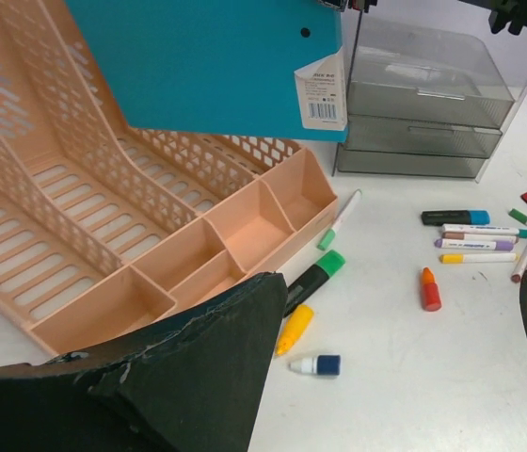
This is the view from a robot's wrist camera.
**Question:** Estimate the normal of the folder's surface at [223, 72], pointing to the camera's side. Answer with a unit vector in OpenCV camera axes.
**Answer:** (-0.36, 0.69, -0.62)

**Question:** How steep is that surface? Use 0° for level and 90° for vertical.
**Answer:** 88 deg.

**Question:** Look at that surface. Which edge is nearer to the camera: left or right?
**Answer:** Right.

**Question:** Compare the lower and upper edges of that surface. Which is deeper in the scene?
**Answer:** Lower.

